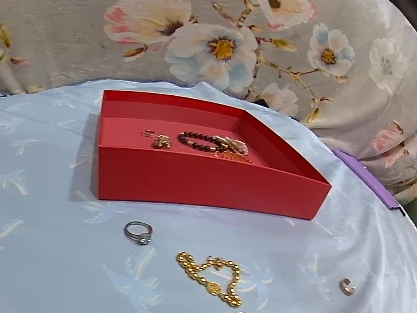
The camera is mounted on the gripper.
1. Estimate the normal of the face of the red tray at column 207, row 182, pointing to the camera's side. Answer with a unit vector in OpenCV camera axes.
(0.31, 0.44, -0.84)
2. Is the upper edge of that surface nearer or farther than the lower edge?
Nearer
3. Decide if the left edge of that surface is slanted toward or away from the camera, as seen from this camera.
Toward the camera
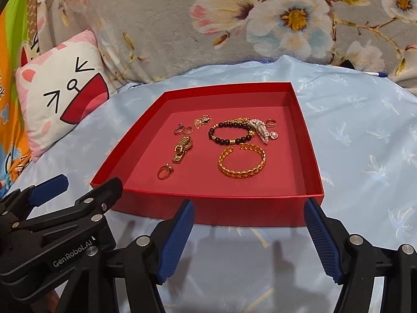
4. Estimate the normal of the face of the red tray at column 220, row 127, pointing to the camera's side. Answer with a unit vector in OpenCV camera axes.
(-0.21, -0.73, -0.65)
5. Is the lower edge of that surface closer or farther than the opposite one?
Closer
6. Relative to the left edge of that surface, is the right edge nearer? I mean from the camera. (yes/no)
Yes
